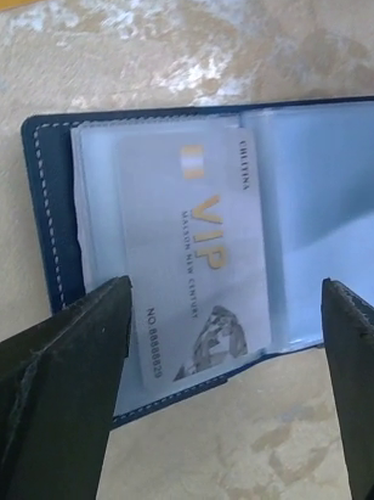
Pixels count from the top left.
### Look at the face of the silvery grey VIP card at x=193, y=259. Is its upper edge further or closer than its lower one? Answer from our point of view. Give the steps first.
Normal (right, down, forward): x=0.43, y=0.13, z=-0.89
Result: Closer

